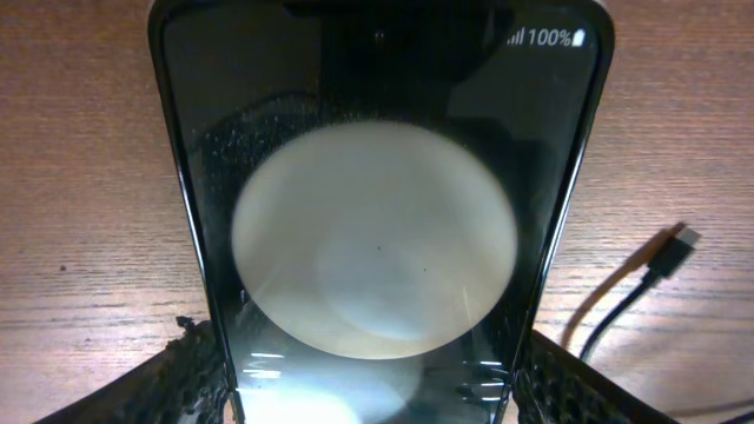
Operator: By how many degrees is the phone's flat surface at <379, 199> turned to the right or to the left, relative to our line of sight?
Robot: To the left by 1 degree
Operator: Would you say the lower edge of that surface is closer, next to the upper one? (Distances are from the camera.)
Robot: No
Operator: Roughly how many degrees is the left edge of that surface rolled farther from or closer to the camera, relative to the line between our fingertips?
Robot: Farther from the camera by 1 degree
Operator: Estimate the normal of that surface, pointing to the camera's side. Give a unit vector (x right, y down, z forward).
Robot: x=-0.03, y=0.43, z=-0.90
